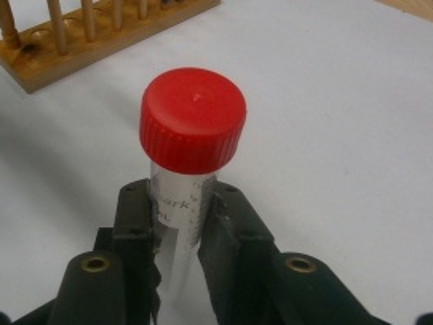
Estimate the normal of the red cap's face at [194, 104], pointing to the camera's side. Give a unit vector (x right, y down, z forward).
[0.17, -0.60, -0.78]
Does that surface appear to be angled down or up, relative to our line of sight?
up
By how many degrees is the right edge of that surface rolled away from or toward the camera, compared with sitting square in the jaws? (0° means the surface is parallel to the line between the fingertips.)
0°
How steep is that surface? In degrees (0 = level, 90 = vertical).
3°
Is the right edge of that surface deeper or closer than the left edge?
deeper
